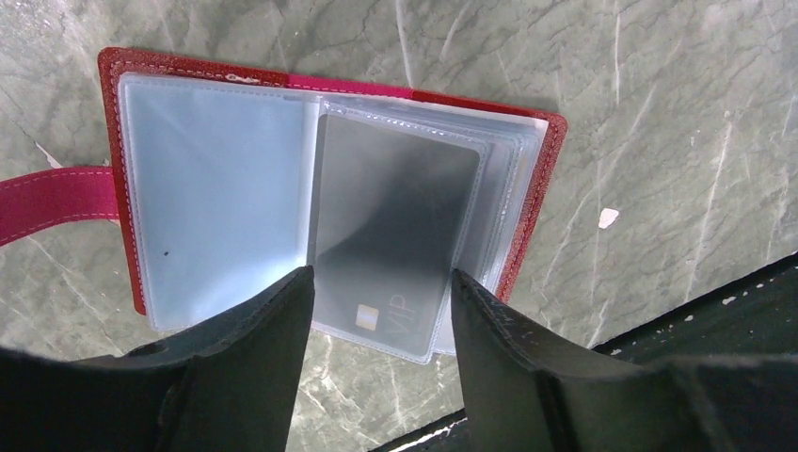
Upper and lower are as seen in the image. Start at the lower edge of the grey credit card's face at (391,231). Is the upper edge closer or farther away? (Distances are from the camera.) closer
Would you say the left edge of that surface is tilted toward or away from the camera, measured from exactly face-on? away
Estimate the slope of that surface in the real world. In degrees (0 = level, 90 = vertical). 16°
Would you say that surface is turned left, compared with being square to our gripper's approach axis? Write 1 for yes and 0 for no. 1
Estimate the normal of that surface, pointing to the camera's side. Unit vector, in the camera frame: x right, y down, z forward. [-0.18, 0.42, -0.89]
